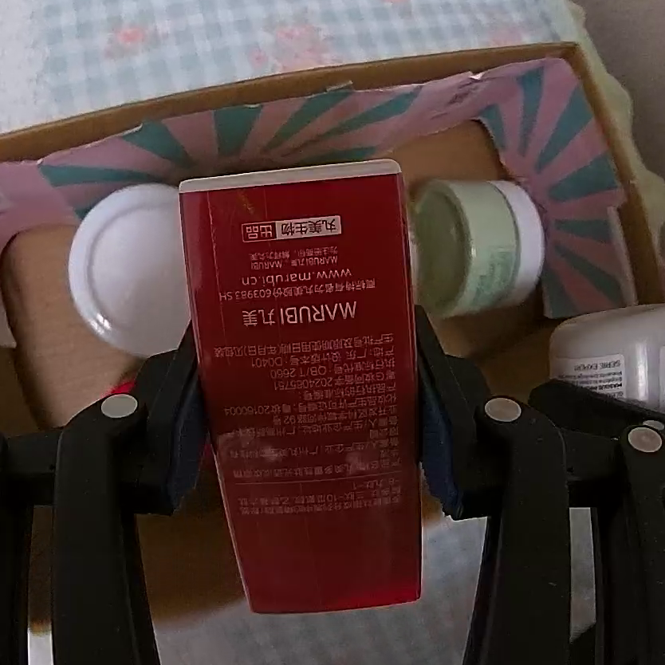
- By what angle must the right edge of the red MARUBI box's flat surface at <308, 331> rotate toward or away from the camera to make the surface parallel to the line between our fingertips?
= Turn it toward the camera by 1 degree
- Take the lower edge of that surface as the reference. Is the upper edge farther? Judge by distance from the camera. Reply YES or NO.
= NO
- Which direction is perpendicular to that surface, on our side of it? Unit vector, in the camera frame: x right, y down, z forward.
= (0.07, 0.22, -0.97)
